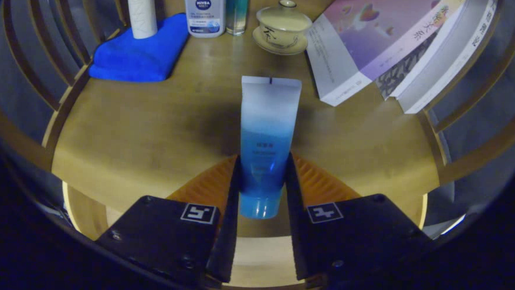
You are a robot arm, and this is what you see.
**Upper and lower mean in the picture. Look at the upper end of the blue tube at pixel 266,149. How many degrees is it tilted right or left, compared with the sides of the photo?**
Right by 7 degrees

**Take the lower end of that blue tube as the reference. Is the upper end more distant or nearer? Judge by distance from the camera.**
Nearer

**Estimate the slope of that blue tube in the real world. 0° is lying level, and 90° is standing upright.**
40 degrees

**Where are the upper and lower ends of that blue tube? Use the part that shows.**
274,77 and 257,219

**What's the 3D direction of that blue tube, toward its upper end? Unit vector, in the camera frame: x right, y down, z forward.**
[0.09, -0.93, -0.36]

